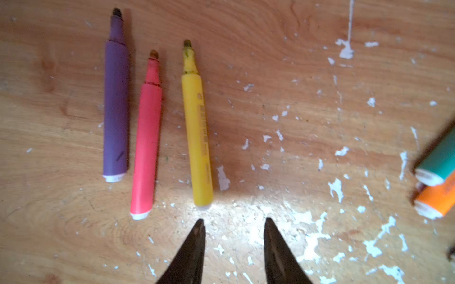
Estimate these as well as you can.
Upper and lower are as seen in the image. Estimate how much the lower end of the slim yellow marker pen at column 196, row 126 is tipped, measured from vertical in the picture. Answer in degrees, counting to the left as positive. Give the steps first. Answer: Ends: lower column 204, row 207; upper column 187, row 39
Result: -6
